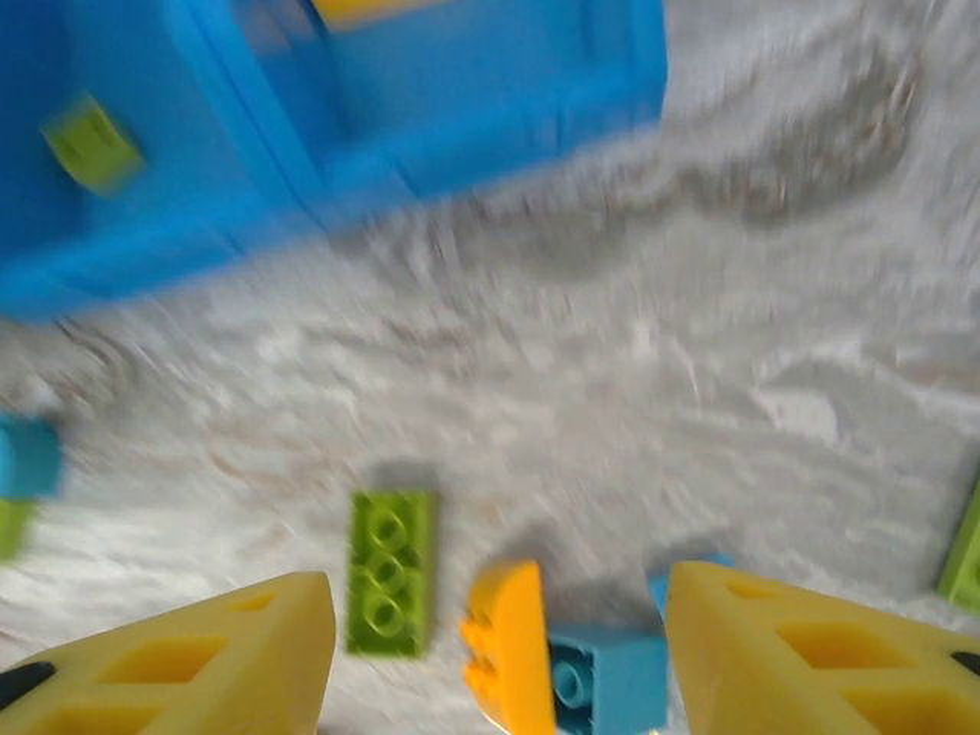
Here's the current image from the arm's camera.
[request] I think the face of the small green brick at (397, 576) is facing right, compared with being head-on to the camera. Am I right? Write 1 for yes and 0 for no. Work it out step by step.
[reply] Normal (right, down, forward): x=-0.17, y=-0.22, z=-0.96
Result: 0
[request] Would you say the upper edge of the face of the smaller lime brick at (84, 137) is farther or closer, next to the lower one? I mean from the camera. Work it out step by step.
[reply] Normal (right, down, forward): x=-0.06, y=-0.20, z=-0.98
Result: Farther.
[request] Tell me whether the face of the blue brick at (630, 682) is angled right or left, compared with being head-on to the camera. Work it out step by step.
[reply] Normal (right, down, forward): x=0.51, y=-0.17, z=-0.84
Result: Right.
